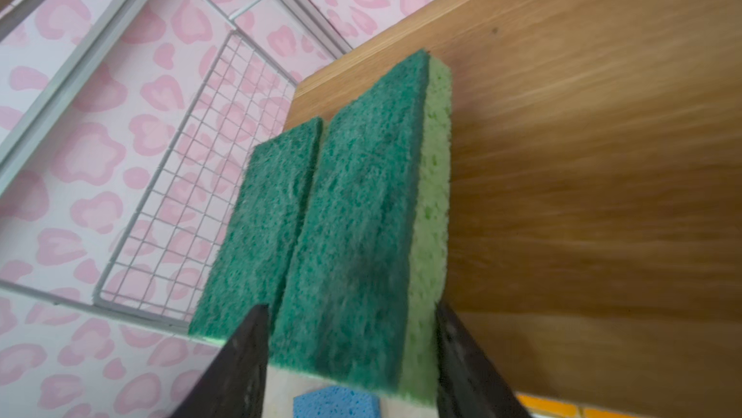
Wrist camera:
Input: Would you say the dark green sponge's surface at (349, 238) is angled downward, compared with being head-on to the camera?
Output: No.
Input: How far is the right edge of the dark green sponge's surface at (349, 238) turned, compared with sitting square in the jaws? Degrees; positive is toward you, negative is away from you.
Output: 51
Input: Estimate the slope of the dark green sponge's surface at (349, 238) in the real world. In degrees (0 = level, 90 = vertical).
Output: 10°.
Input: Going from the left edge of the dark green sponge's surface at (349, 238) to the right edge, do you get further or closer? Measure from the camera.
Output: Closer.
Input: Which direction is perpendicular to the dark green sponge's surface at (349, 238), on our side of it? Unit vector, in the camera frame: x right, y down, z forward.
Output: x=-0.73, y=-0.38, z=-0.57
